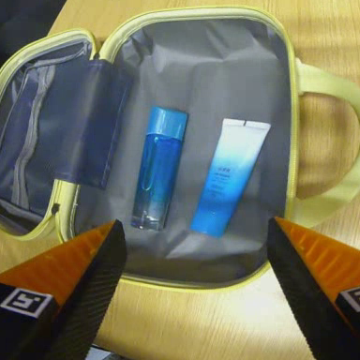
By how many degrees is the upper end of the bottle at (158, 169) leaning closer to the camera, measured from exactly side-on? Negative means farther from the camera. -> -3
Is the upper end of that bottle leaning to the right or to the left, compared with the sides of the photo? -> Right.
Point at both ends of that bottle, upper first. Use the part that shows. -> (170, 108) and (146, 229)
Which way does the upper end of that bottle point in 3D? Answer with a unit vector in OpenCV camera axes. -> [0.16, -0.99, 0.02]
